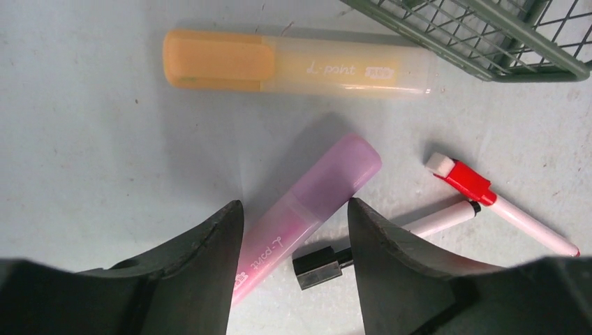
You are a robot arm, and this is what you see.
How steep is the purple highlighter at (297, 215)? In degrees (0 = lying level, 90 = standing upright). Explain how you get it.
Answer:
Ends: upper (367, 142); lower (222, 293)
Axis, lower to upper (right, down, forward): (0.68, -0.73, -0.06)
Up: (0.10, 0.24, -0.97)
Result: 3 deg
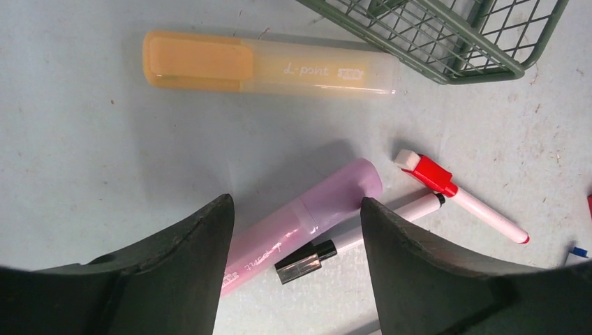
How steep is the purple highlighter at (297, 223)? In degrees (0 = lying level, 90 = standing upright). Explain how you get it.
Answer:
Ends: right (375, 168); left (213, 282)
Axis, left to right (right, down, forward): (0.82, -0.56, 0.10)
Up: (0.22, 0.17, -0.96)
Result: 1 deg
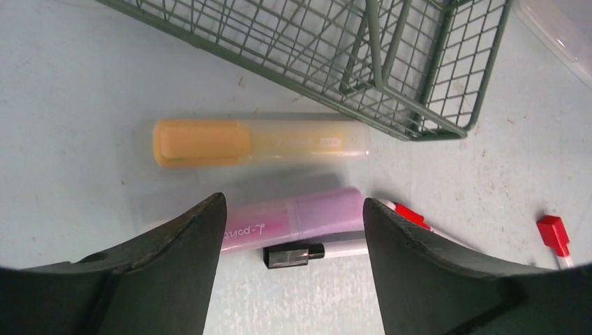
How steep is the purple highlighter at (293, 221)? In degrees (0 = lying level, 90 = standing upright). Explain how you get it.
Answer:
Ends: right (364, 205); left (219, 236)
Axis, left to right (right, down, forward): (0.96, -0.17, 0.21)
Up: (0.31, 0.02, -0.95)
Result: 6 deg
